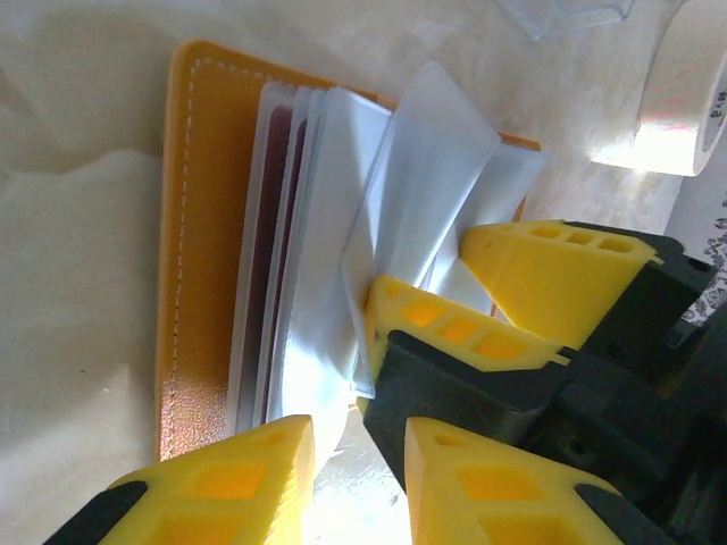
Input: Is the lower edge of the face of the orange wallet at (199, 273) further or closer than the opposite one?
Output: Further
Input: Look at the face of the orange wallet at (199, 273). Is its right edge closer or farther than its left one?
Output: Farther
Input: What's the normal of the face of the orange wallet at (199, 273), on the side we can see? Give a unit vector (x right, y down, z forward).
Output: [0.78, 0.30, -0.55]
